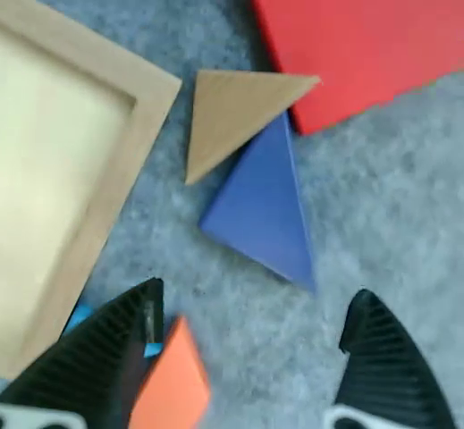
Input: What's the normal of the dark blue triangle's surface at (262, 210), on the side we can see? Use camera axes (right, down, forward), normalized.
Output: [0.06, 0.29, -0.96]
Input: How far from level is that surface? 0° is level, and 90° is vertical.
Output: 4°
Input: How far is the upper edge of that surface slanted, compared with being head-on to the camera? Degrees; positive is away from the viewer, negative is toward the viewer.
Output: -16
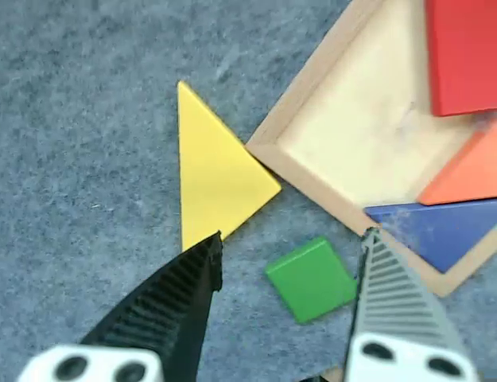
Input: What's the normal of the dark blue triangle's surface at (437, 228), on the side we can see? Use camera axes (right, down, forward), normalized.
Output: [-0.11, 0.22, -0.97]
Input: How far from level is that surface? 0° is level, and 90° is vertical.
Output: 1°
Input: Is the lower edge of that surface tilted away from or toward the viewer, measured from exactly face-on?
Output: away from the viewer
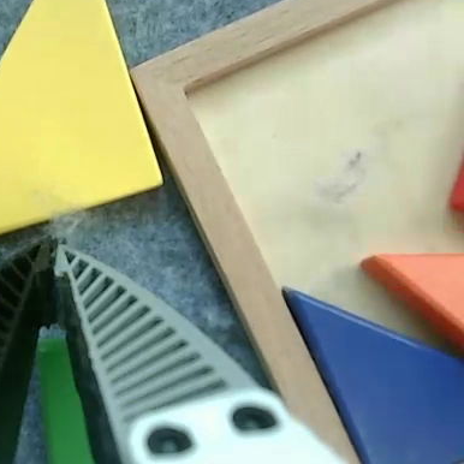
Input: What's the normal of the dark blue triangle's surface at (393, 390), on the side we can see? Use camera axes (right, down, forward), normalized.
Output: [0.22, 0.00, -0.97]
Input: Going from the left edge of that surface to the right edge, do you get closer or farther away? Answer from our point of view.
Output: farther away
